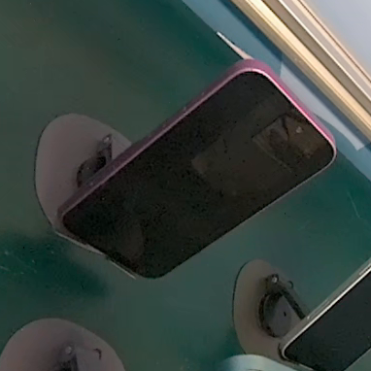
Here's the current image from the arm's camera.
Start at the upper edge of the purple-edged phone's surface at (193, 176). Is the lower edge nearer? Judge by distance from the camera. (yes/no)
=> No.
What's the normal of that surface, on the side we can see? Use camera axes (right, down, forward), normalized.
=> x=-0.07, y=0.68, z=-0.73
